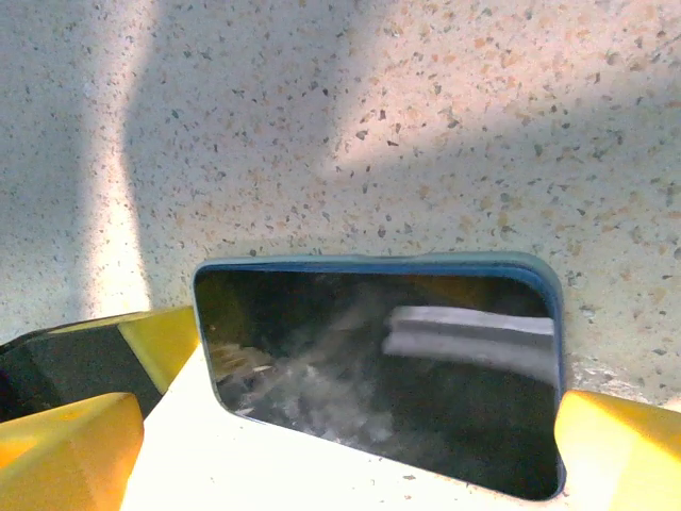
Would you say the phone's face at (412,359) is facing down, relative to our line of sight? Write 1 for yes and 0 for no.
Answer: 1
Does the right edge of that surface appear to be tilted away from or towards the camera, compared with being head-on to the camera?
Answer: towards
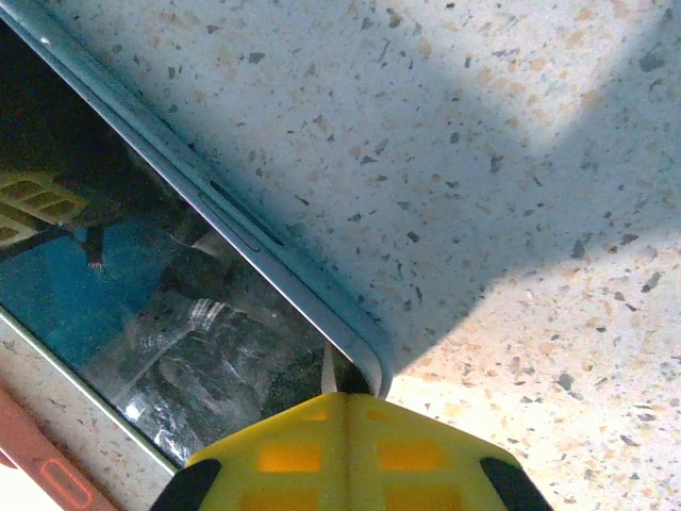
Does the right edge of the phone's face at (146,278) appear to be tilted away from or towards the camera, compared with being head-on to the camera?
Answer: towards
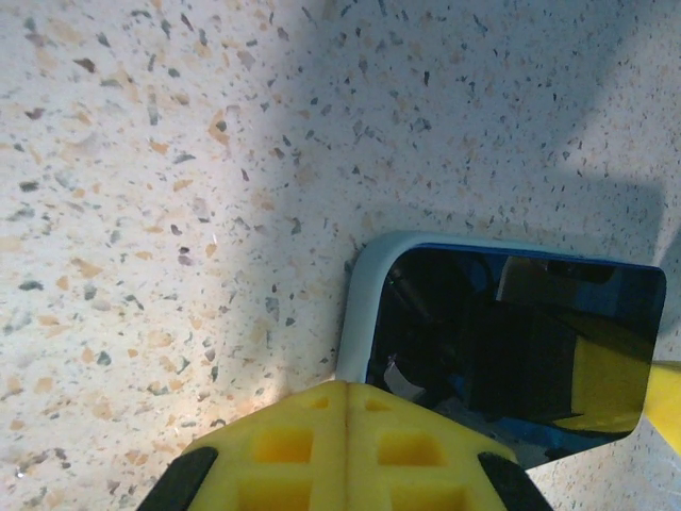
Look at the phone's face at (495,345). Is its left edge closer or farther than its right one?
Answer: closer
